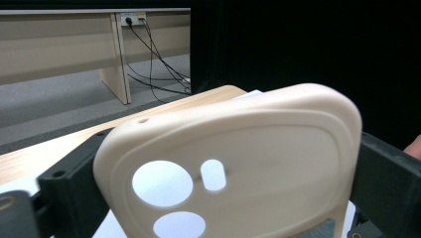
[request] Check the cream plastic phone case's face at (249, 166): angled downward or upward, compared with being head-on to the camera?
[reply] Down
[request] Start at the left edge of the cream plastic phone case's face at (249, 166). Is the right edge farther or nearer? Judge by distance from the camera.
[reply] Farther
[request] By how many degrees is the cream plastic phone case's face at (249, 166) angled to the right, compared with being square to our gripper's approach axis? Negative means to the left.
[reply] 5
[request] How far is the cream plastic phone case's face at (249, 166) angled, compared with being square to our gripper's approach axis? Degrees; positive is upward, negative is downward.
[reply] -5
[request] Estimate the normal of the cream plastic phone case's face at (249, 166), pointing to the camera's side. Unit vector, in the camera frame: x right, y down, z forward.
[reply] x=0.09, y=0.38, z=-0.92
